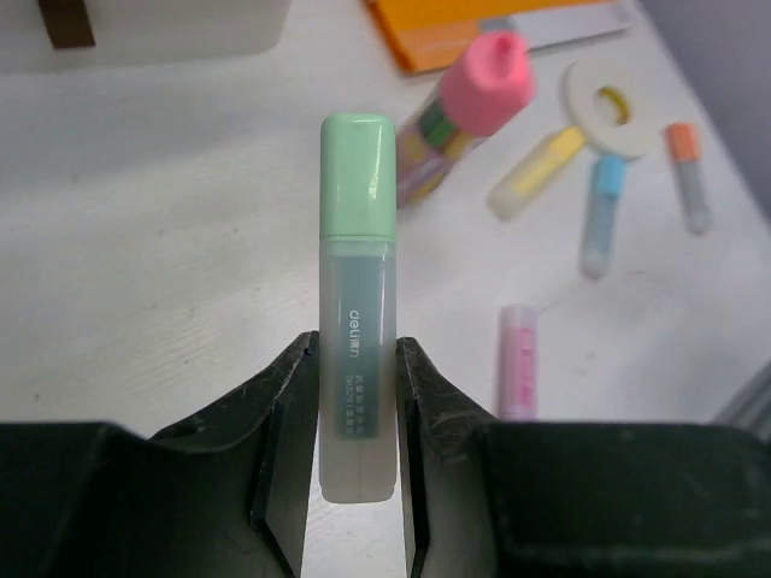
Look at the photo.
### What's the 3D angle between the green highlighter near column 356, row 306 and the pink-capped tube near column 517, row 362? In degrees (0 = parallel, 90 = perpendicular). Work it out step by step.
Ends: lower column 355, row 502; upper column 358, row 114
Axis, upper to lower (right, down, forward): (-0.01, 1.00, -0.02)
Other ends: upper column 516, row 305; lower column 517, row 421
Other axis, lower to upper: (0.11, -0.89, 0.45)
Result: 26°

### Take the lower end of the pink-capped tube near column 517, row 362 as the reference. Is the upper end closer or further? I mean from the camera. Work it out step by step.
Ends: upper column 516, row 305; lower column 517, row 421
Axis, lower to upper (right, down, forward): (0.11, -0.89, 0.45)
Result: Further

